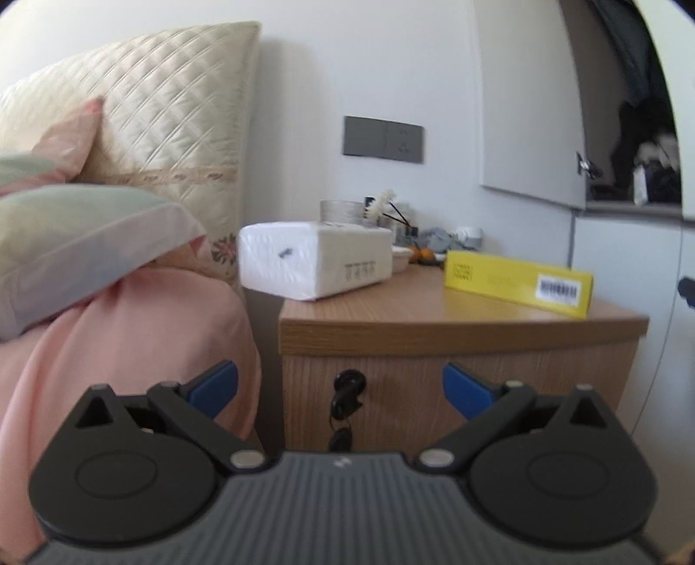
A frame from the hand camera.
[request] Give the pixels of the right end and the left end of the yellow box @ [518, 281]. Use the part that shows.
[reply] [591, 299] and [443, 265]
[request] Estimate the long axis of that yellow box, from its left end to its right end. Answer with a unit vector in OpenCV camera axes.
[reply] [0.68, 0.20, -0.70]
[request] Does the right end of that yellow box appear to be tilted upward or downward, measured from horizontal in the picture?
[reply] down
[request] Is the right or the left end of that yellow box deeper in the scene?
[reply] left
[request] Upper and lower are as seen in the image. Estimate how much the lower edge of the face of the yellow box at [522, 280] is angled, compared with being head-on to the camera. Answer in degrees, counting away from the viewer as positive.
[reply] 2
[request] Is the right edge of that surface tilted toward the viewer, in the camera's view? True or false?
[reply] true
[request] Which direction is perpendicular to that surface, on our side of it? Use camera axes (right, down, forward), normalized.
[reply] [-0.72, 0.04, -0.69]
